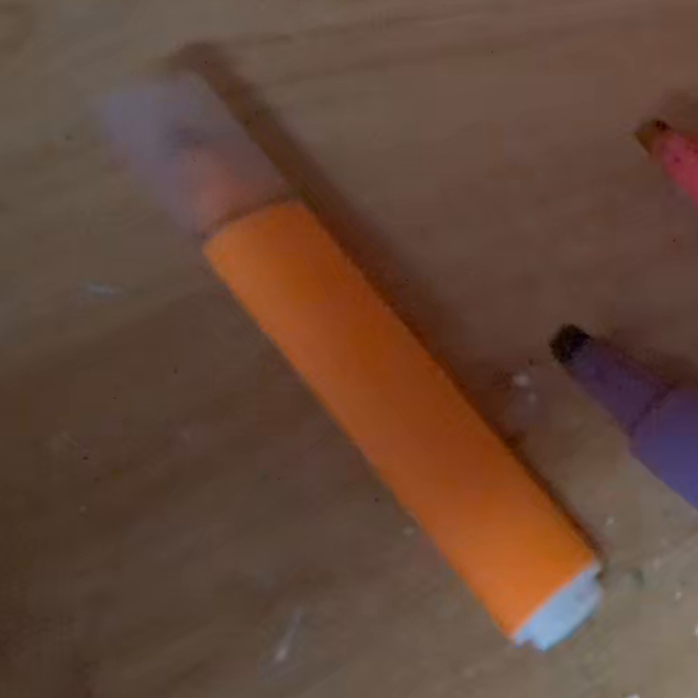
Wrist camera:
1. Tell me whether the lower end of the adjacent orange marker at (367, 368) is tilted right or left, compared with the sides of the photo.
right
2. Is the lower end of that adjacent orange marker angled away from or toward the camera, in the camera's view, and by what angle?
22 degrees toward
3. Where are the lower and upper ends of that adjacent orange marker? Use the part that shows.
(577, 627) and (135, 82)
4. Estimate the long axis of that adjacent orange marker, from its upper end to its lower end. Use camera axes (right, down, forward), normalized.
x=0.54, y=0.76, z=-0.37
